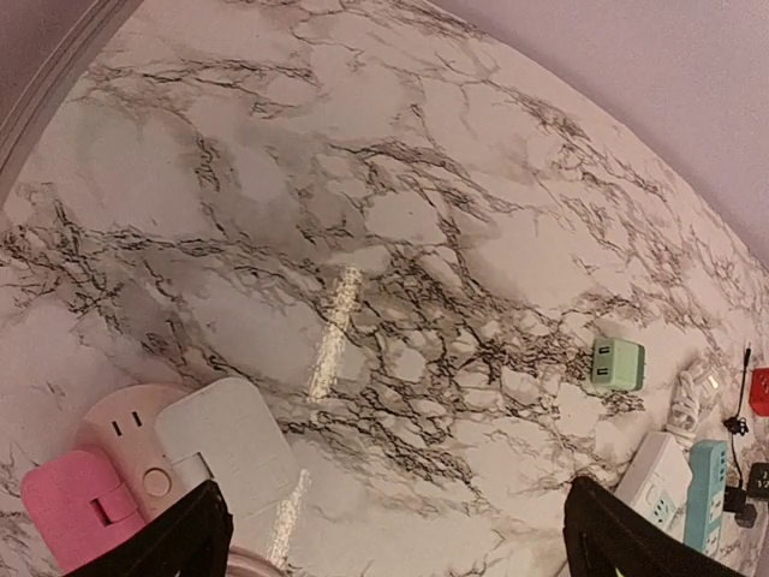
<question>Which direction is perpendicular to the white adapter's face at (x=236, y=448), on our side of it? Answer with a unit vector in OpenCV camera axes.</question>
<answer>(0.35, -0.15, -0.92)</answer>
